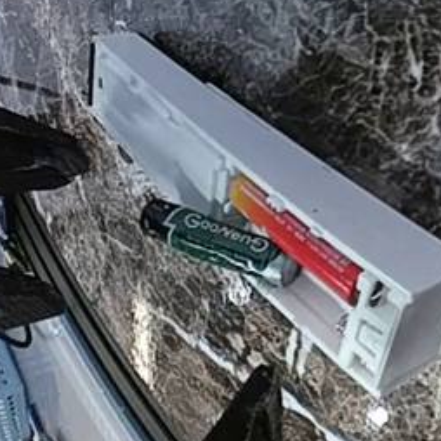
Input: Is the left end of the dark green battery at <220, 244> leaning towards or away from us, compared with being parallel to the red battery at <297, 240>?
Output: towards
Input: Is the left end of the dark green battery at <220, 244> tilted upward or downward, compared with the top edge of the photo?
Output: up
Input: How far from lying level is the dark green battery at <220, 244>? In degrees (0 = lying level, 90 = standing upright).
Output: 22 degrees
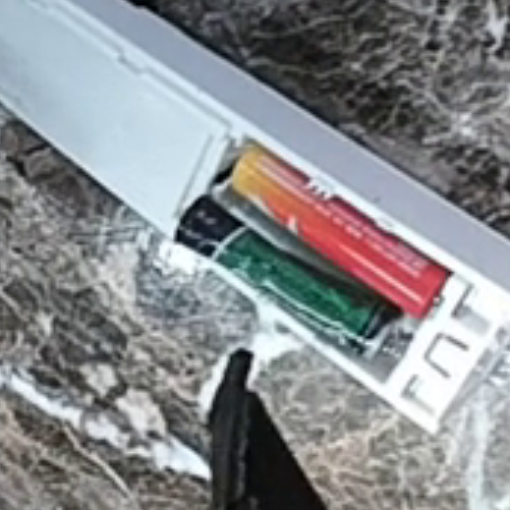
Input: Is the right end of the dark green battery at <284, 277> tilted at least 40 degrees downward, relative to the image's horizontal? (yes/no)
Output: no
